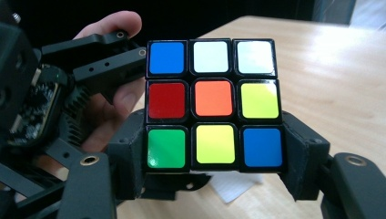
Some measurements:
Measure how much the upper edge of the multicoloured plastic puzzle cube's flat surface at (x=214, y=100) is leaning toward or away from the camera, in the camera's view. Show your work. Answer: Normal (right, down, forward): x=-0.01, y=-0.19, z=-0.98
Result: Away by 13°
